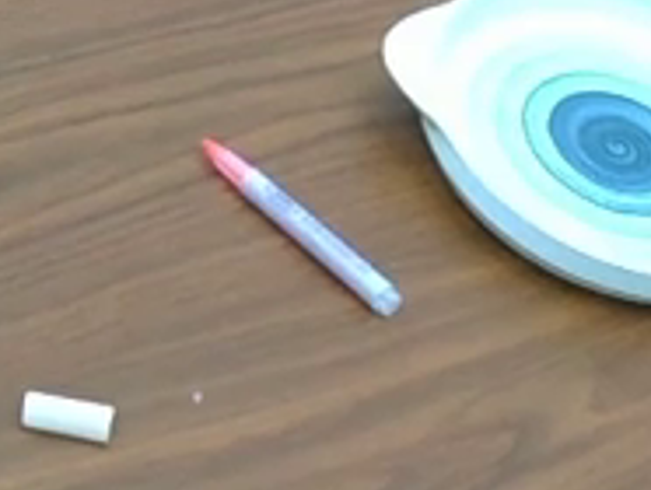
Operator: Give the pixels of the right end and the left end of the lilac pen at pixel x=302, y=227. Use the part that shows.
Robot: x=397, y=309 and x=203, y=143
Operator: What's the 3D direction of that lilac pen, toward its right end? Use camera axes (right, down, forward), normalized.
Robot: [0.72, 0.58, -0.39]
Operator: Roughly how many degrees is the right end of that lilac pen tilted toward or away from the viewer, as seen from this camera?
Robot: 24° toward the viewer
